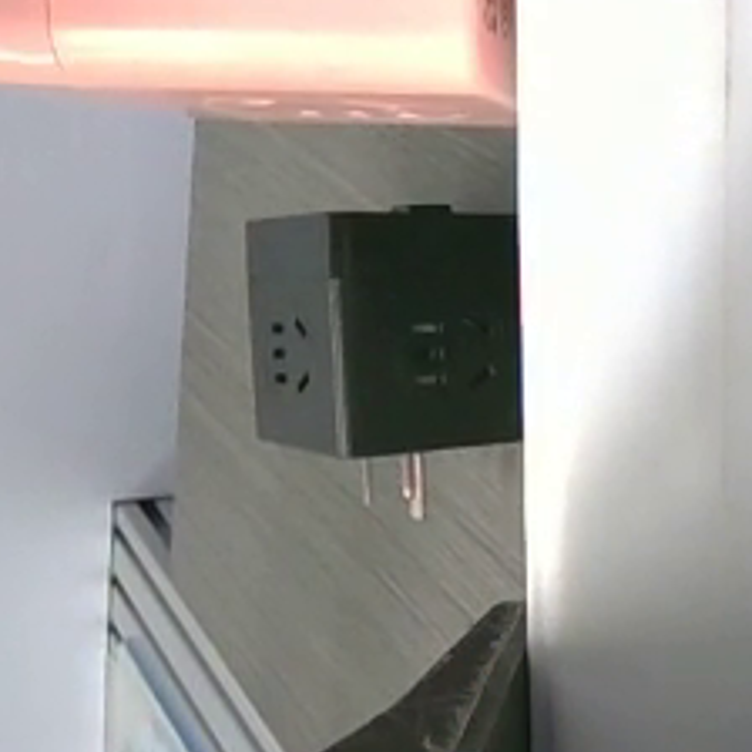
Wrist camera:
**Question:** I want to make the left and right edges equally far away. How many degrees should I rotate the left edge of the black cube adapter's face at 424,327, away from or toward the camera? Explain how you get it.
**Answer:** Normal (right, down, forward): (0.36, 0.03, -0.93)
Result: turn it 23 degrees away from the camera

